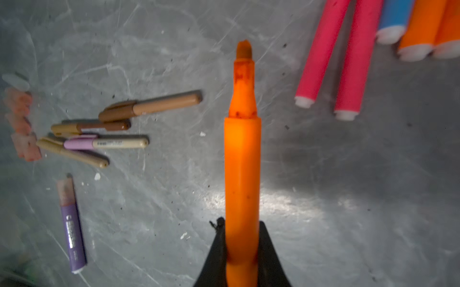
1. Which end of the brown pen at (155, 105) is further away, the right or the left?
The left end
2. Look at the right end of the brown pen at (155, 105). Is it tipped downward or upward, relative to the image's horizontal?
Upward
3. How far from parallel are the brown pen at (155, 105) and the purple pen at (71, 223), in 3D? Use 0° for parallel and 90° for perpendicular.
89 degrees
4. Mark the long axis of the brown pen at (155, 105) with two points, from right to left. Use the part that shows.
(201, 97) and (97, 115)
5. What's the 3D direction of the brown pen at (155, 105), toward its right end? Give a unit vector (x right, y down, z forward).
x=0.93, y=-0.06, z=-0.36
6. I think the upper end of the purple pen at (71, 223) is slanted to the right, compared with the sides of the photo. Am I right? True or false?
False
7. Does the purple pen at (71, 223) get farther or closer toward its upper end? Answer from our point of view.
Closer
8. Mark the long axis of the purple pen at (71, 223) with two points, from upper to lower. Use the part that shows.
(63, 178) and (80, 271)
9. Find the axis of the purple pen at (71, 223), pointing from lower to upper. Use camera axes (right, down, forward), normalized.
x=-0.12, y=-0.99, z=-0.10
